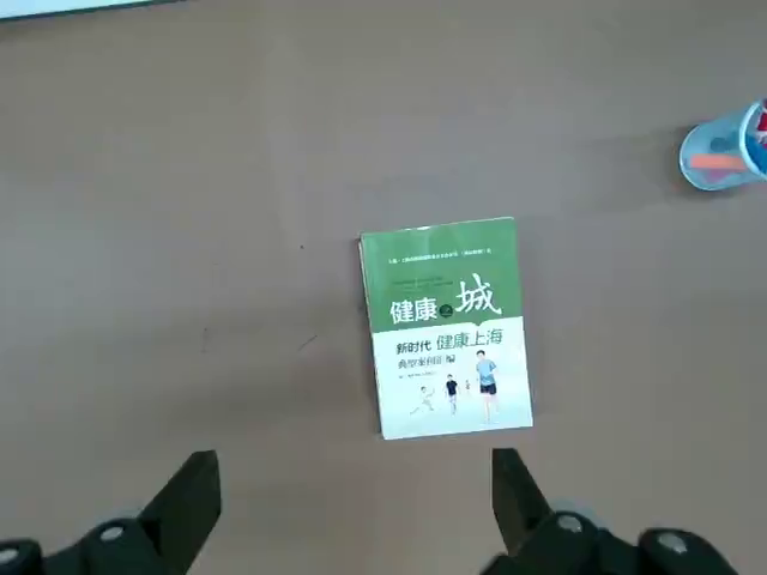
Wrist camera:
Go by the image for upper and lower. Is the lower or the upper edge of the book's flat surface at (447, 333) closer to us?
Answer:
upper
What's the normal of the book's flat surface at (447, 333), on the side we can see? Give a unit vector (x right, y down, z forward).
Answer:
(0.00, 0.08, -1.00)
